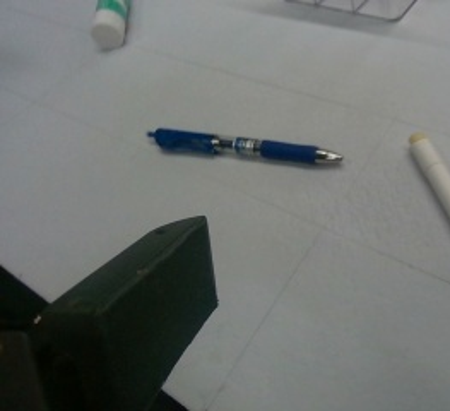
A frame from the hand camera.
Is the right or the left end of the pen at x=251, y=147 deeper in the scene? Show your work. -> Ends: right x=341, y=157; left x=147, y=136
Axis, left to right (right, down, forward): x=0.82, y=0.14, z=-0.56
Result: The left end.
